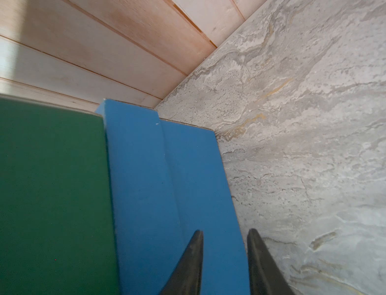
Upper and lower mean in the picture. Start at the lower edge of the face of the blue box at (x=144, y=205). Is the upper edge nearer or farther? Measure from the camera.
Farther

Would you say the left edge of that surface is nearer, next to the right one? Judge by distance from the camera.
Yes

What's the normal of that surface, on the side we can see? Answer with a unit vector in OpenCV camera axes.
[0.68, -0.36, -0.64]

